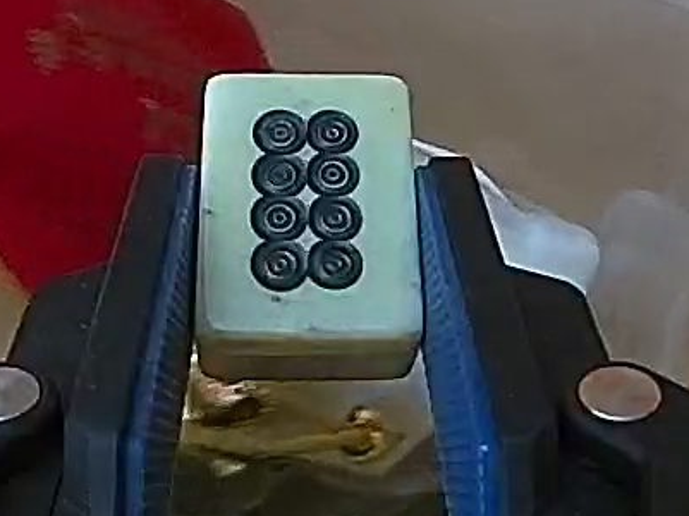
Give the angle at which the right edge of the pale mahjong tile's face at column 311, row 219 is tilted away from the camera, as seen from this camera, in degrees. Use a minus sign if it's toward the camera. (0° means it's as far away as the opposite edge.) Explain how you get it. Normal (right, down, forward): [0.03, -0.40, -0.92]
Result: 0
